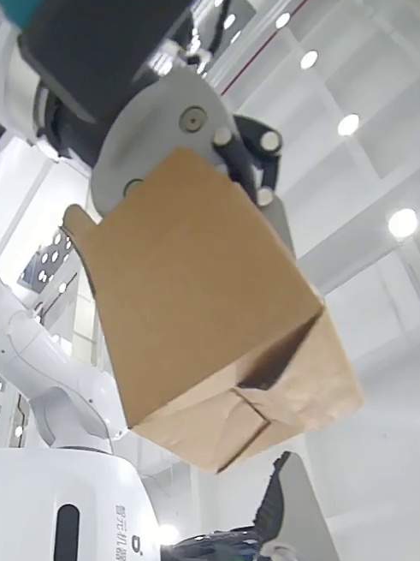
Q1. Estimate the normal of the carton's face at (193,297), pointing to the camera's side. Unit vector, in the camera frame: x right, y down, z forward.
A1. (-0.40, -0.53, -0.75)

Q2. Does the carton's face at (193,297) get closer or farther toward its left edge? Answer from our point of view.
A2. Farther.

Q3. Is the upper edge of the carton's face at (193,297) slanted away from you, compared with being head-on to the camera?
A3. Yep.

